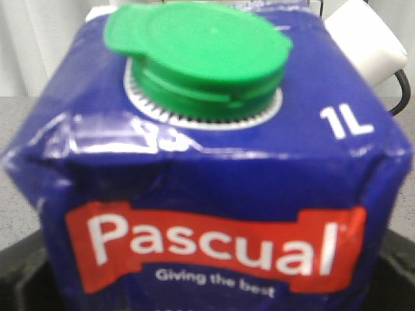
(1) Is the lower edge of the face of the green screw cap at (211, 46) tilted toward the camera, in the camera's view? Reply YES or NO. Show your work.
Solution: Normal (right, down, forward): [0.06, -0.59, -0.80]
Result: YES
